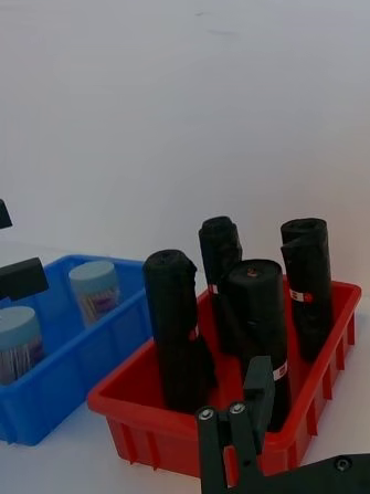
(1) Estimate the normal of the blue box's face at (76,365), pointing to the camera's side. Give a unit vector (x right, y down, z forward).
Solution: (0.84, 0.19, -0.51)
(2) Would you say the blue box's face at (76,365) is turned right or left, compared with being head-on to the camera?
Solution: Right.
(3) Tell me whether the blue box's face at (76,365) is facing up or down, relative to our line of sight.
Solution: Down.
